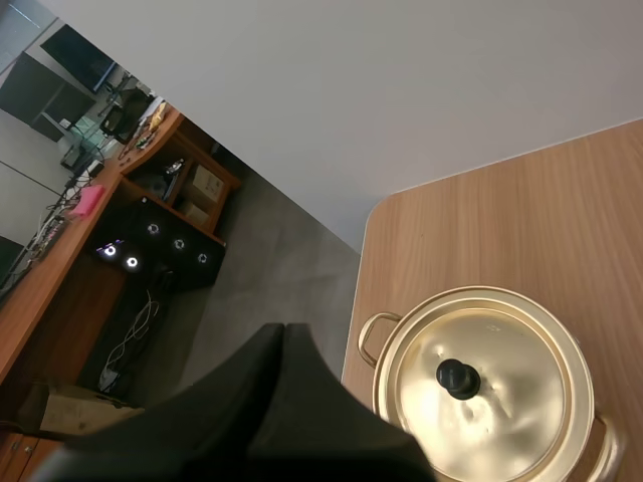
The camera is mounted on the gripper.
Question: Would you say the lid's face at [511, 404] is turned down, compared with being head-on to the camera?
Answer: no

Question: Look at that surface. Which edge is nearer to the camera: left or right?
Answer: right

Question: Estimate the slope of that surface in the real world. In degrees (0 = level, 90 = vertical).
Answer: 3 degrees

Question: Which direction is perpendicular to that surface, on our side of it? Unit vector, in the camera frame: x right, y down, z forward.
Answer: x=-0.65, y=-0.45, z=-0.61

